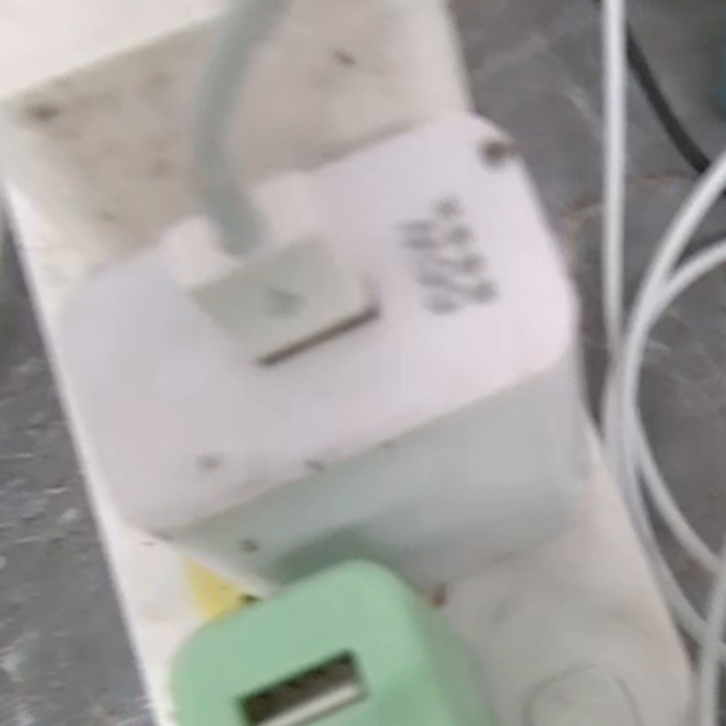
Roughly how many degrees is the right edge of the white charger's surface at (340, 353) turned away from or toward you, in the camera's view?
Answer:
toward me by 19 deg
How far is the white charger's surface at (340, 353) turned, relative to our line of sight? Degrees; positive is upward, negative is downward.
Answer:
26
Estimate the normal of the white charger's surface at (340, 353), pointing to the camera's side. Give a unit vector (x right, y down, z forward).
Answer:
(-0.28, -0.41, -0.87)
